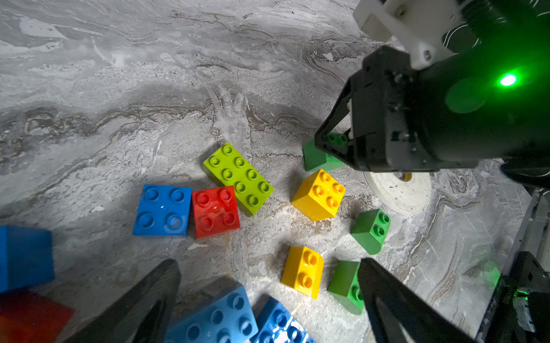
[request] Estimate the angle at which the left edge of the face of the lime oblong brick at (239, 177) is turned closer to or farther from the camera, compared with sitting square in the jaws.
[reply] Closer by 19 degrees
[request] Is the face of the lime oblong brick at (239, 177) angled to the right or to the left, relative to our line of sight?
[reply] Right
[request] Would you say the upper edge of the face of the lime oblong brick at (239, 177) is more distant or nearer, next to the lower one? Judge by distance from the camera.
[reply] More distant
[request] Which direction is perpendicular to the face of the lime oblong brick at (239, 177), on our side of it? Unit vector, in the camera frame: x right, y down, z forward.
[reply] x=0.34, y=-0.33, z=-0.88
